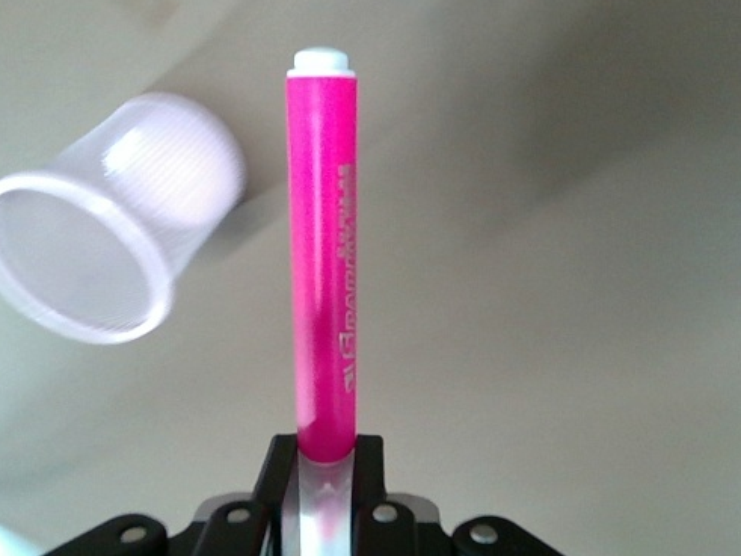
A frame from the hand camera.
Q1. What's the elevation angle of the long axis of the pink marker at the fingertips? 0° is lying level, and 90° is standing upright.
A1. 21 degrees

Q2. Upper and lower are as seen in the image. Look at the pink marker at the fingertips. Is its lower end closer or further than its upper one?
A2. further

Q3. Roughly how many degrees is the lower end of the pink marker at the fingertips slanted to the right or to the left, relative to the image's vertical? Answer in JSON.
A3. {"direction": "right", "degrees": 1}

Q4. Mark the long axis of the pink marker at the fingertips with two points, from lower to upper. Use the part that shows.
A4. <325, 461> and <320, 49>

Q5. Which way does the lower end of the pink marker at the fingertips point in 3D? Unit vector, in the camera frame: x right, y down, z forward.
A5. x=-0.01, y=0.94, z=0.34

